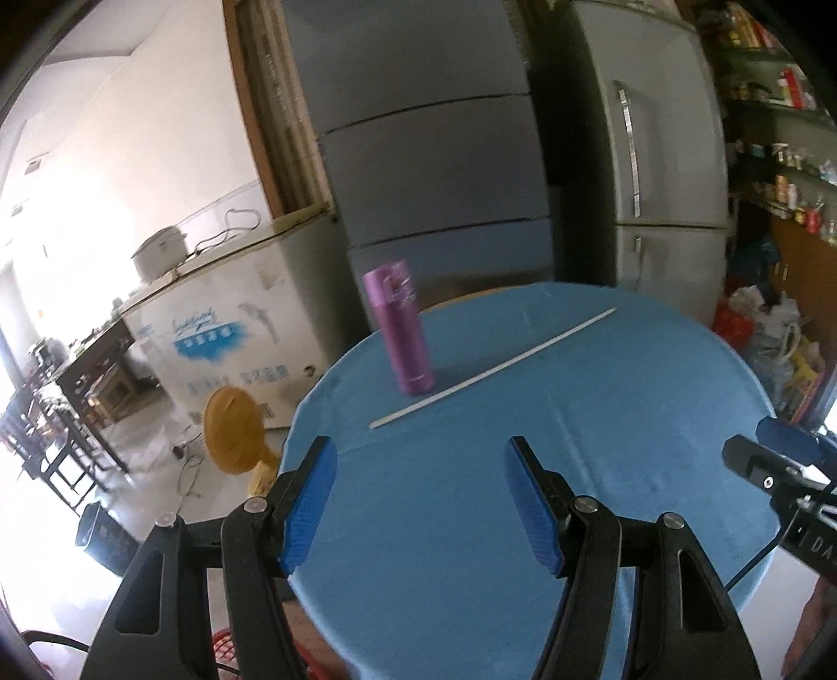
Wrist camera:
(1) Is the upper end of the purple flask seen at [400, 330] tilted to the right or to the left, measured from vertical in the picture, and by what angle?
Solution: 16 degrees to the left
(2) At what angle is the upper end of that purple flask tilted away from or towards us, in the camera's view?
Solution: 30 degrees towards us
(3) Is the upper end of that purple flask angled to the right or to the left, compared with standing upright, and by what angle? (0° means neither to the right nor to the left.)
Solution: 0 degrees
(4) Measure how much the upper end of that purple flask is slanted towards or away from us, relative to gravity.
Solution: 0 degrees
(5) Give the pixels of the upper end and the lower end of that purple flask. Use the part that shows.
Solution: [382, 265] and [419, 395]
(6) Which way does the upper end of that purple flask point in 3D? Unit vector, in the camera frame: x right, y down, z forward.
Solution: (-0.21, -0.83, -0.51)
